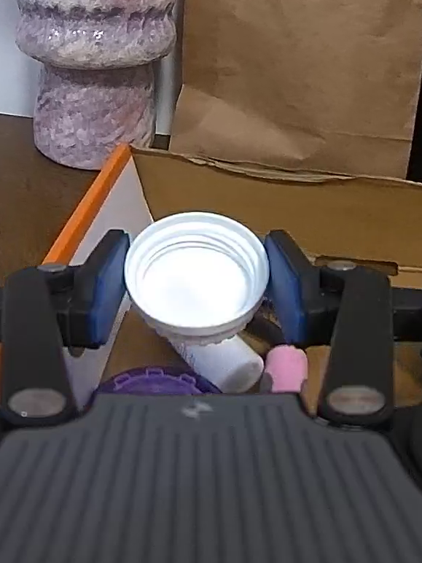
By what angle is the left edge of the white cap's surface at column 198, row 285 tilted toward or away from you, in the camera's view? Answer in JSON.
{"direction": "toward", "degrees": 3}
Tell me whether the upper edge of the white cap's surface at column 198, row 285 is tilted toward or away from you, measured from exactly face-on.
Away
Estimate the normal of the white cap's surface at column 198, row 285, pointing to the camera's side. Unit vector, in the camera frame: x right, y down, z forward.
[0.07, -0.33, -0.94]
